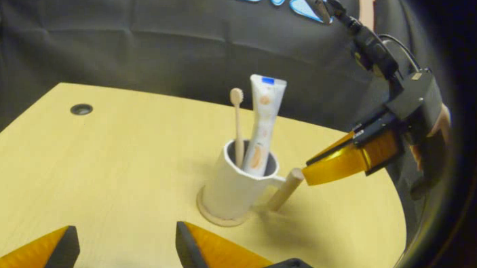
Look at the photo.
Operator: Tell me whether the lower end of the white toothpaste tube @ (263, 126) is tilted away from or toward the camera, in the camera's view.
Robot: away
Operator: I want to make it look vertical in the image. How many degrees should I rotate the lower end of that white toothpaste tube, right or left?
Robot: turn it right by 10°
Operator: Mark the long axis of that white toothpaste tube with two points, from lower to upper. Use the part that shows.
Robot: (251, 175) and (268, 76)
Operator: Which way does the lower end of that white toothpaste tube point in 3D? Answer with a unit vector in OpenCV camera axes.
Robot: x=-0.15, y=0.96, z=0.23
